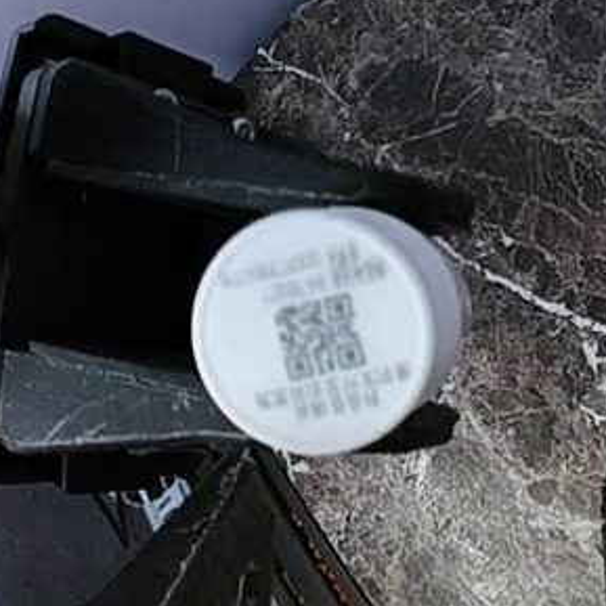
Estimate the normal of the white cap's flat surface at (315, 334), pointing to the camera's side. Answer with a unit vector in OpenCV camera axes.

[-0.22, 0.09, -0.97]

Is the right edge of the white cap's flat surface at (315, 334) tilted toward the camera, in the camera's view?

Yes

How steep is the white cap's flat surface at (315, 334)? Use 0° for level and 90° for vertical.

36 deg

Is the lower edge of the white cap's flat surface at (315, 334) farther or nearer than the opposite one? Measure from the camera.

Farther

